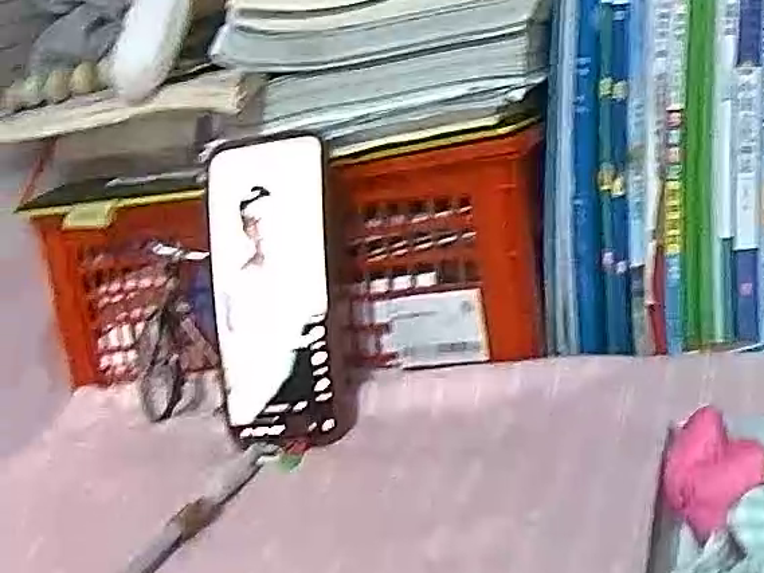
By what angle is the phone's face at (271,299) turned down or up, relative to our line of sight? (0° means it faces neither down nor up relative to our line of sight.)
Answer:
6 degrees down
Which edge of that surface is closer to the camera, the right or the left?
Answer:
right
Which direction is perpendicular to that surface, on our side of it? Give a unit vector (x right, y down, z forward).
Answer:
x=-0.34, y=0.09, z=-0.94
